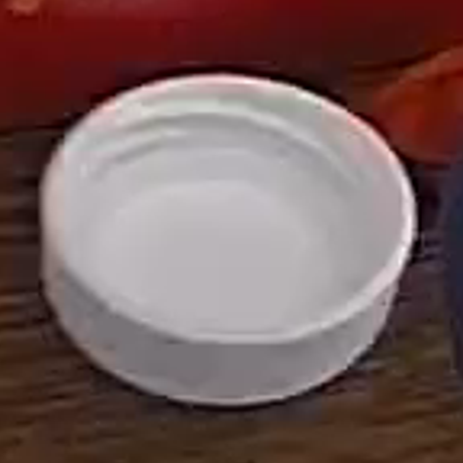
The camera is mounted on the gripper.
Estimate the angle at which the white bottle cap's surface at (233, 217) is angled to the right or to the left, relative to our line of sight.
7° right
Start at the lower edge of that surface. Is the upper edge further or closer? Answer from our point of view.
Further
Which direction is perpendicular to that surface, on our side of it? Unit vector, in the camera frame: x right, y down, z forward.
[0.09, -0.61, -0.79]
